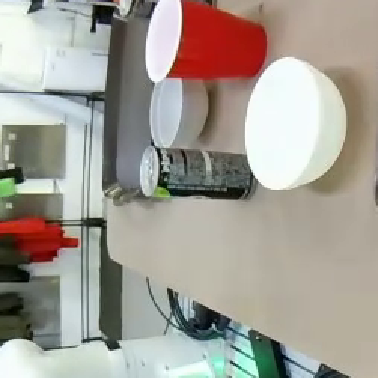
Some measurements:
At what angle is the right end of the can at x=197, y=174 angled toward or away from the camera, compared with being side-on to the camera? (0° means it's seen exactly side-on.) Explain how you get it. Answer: Ends: right x=254, y=175; left x=141, y=174
Axis, left to right (right, down, forward): x=0.93, y=0.00, z=0.38
Result: 23° away.
